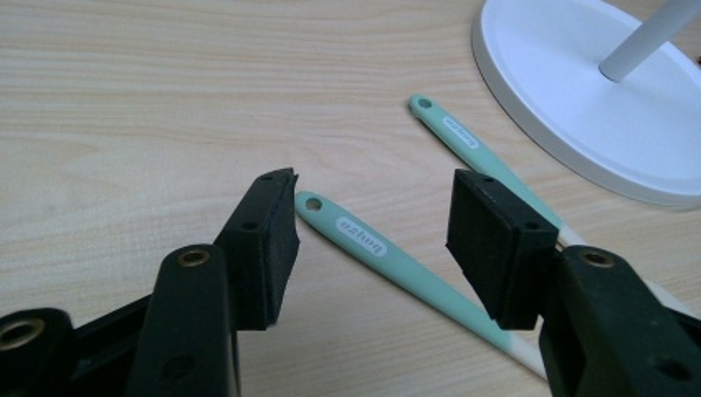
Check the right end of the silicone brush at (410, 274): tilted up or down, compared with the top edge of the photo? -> Down
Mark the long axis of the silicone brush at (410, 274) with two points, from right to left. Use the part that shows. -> (549, 370) and (296, 195)
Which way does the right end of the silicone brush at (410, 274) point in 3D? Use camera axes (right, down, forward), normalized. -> (0.82, 0.56, -0.07)
